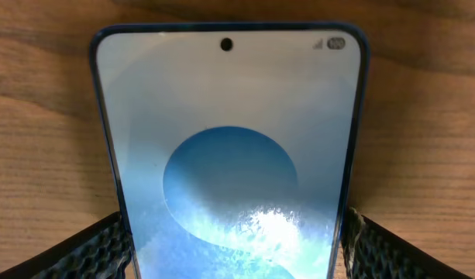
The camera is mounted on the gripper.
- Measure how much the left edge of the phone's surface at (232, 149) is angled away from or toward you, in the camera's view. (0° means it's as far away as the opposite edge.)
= 3° away from me
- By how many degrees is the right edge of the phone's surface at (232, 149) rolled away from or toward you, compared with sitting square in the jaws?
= 1° toward me
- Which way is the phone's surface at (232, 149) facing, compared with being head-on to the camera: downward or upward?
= downward
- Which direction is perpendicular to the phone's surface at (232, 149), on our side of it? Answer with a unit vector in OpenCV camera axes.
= (-0.04, 0.33, -0.94)
